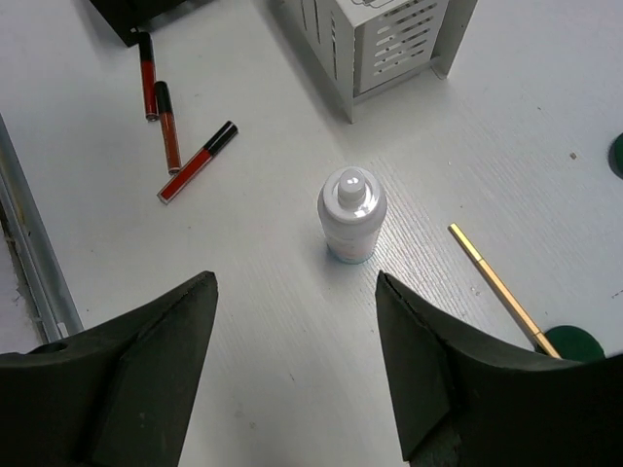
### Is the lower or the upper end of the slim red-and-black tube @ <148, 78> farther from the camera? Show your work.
Ends: upper <144, 32>; lower <151, 121>
Axis, lower to upper (right, down, forward): x=-0.17, y=-0.96, z=0.23
Result: the upper end

